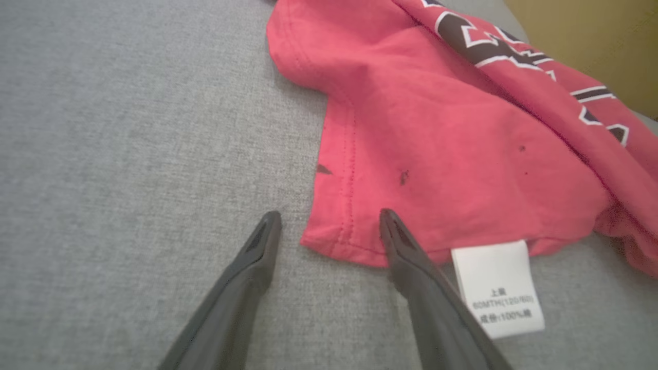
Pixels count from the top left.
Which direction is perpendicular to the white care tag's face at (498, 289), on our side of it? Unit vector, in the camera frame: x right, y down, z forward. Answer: [-0.05, -0.49, -0.87]
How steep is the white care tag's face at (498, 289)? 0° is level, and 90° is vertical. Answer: 16°
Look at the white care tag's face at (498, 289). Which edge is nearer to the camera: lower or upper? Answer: lower
